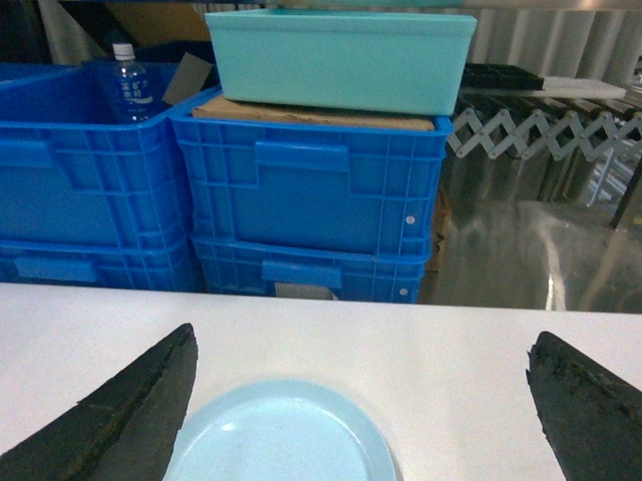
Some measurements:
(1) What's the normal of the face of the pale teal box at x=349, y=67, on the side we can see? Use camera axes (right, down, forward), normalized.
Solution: (-0.24, 0.55, -0.80)
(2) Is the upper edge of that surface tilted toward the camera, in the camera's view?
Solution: Yes
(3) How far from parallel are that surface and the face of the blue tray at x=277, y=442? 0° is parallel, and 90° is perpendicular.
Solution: 87 deg
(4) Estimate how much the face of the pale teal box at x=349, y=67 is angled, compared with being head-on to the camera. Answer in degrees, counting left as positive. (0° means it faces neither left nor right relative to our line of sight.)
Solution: 11
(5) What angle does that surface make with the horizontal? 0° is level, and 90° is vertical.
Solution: 87 deg
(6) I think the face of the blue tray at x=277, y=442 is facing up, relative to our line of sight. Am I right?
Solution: Yes
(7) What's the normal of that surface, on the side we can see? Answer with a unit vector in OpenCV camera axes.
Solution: (0.00, -0.85, -0.52)
